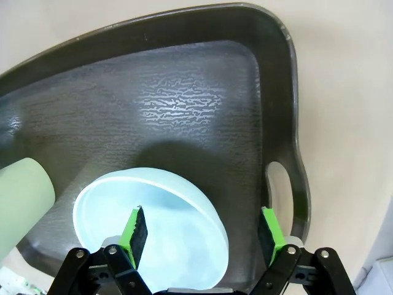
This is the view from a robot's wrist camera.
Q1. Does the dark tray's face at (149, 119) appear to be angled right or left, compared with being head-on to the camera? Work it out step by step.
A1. Normal (right, down, forward): [-0.17, 0.34, -0.92]
Result: Left.

